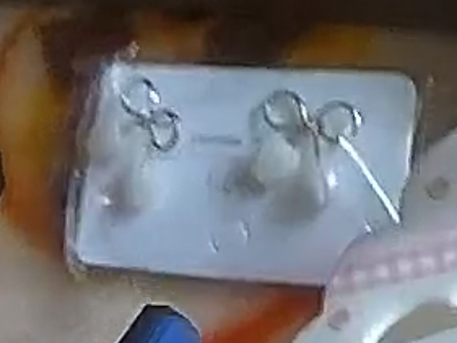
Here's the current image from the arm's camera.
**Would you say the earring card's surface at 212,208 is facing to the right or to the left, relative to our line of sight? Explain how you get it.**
Normal (right, down, forward): [-0.40, -0.16, -0.90]
Result: left

